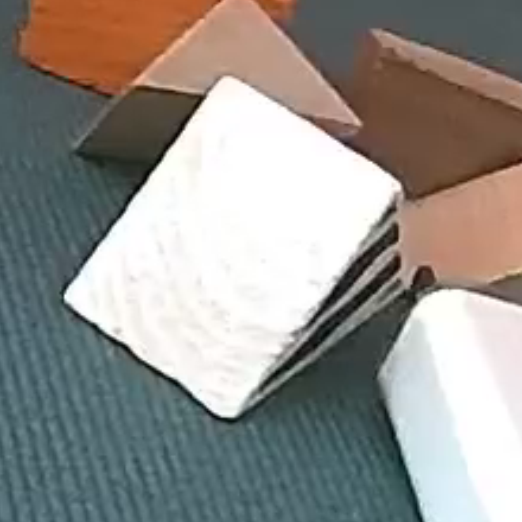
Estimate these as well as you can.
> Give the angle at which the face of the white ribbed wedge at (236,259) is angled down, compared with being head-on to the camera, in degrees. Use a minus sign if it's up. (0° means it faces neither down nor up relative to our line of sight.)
-20
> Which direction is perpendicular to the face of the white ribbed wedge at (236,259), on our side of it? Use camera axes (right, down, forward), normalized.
[-0.09, -0.34, -0.94]
